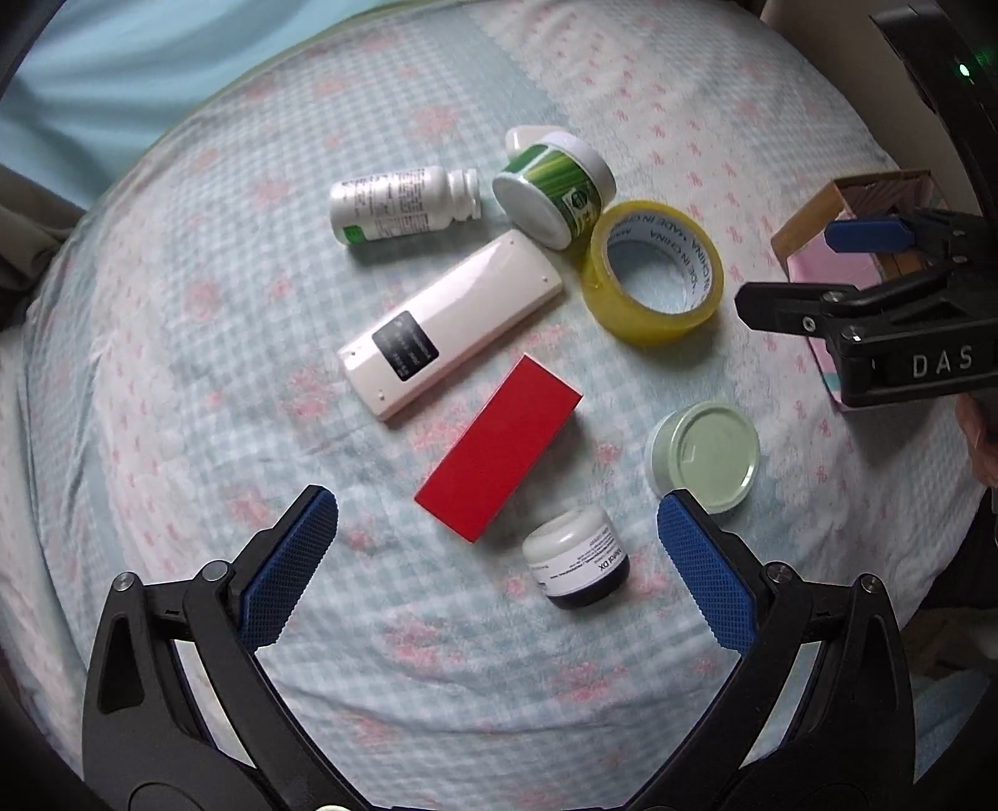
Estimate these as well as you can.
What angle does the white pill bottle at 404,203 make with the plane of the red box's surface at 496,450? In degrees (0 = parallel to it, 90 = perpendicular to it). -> 5 degrees
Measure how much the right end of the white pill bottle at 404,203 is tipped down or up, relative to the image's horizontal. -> Up by 8 degrees
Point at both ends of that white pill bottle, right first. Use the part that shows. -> 480,194 and 329,216
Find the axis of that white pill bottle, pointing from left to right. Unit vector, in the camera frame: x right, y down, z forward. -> x=0.98, y=-0.15, z=0.11
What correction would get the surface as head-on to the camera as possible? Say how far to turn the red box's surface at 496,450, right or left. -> 0 degrees
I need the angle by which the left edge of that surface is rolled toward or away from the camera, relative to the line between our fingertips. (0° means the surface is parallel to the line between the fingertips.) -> 0 degrees
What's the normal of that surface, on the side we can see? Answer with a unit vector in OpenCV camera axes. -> x=0.00, y=-0.09, z=-1.00
